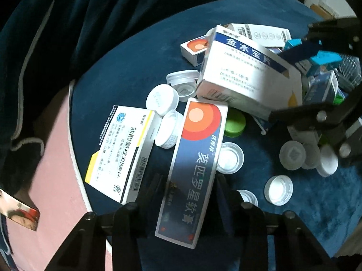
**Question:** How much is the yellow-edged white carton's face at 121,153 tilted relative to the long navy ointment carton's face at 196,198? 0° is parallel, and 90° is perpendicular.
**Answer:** 6°

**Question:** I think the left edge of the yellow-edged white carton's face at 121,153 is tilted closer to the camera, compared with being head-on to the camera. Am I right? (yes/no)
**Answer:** no

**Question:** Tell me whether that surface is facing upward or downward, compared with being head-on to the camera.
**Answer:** upward

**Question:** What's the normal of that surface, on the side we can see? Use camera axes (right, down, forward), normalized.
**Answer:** (-0.26, -0.36, -0.90)

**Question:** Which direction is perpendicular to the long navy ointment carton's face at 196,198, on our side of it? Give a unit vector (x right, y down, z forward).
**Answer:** (-0.23, -0.27, -0.94)

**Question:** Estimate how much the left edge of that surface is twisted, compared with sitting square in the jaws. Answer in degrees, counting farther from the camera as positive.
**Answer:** 11

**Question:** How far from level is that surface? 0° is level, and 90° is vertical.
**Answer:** 7°

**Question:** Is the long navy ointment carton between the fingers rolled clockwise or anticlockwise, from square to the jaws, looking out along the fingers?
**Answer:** clockwise

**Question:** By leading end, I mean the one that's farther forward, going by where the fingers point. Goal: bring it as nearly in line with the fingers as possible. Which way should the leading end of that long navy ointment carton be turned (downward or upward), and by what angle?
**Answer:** turn it 64° downward

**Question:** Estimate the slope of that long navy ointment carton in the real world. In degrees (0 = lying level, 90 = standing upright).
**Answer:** 7°

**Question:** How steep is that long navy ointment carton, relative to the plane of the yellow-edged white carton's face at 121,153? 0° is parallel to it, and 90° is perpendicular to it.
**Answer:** 6°

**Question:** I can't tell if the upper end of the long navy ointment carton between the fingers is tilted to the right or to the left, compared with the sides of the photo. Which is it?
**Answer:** to the right

